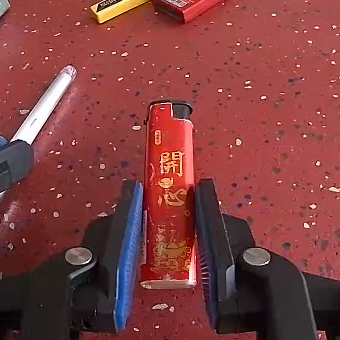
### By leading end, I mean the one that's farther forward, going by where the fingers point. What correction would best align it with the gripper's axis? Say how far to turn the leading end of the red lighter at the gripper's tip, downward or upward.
turn it 35 deg down

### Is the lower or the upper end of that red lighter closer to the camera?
lower

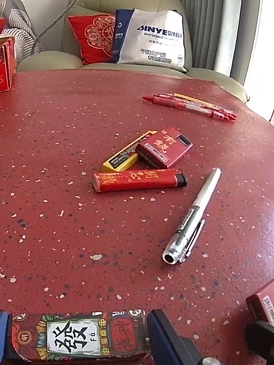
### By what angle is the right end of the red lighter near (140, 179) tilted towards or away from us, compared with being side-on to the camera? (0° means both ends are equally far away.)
23 deg away

